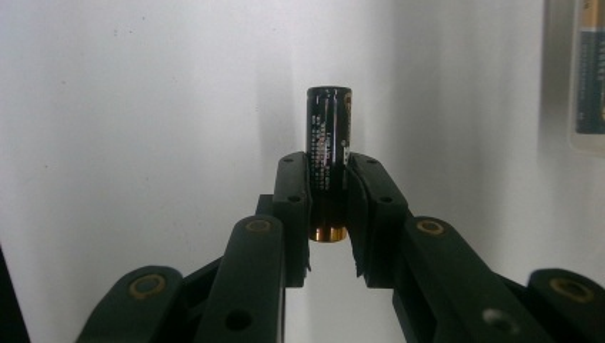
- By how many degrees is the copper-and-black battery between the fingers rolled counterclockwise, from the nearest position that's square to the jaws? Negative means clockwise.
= 2
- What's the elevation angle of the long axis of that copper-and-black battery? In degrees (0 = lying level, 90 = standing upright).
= 1°
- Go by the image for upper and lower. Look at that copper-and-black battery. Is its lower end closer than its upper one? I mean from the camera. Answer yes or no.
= no
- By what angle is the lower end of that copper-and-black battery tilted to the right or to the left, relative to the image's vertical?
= 1° to the right
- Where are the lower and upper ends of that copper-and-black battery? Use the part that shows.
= [329, 240] and [326, 86]
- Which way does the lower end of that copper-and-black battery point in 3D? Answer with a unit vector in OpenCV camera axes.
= (0.03, 0.99, 0.17)
